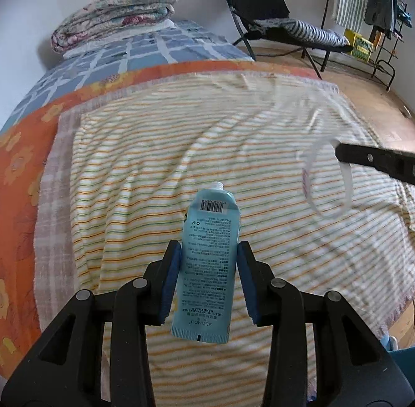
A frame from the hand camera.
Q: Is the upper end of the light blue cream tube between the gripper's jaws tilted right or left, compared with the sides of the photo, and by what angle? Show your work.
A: Ends: upper (217, 182); lower (198, 341)
Result: right by 6°
